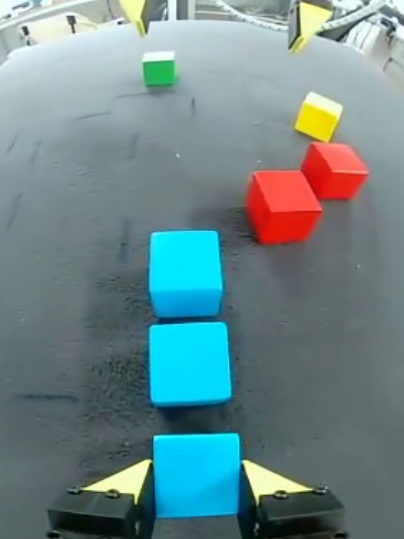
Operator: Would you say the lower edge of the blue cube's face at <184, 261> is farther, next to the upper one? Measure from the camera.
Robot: Nope.
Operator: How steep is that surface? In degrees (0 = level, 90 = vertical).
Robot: 0°.
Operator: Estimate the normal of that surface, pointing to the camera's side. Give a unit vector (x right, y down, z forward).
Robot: [0.05, -0.49, -0.87]
